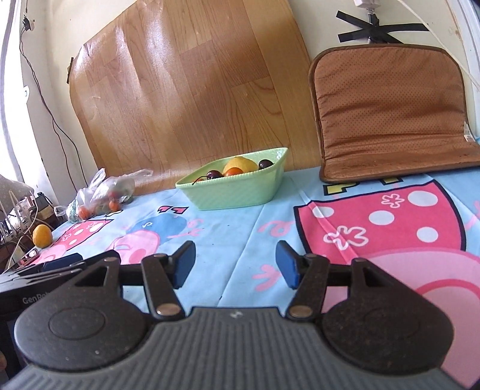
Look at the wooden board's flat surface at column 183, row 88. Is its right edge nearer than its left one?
Yes
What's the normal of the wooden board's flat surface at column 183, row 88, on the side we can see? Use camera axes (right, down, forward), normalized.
x=-0.33, y=0.48, z=-0.81
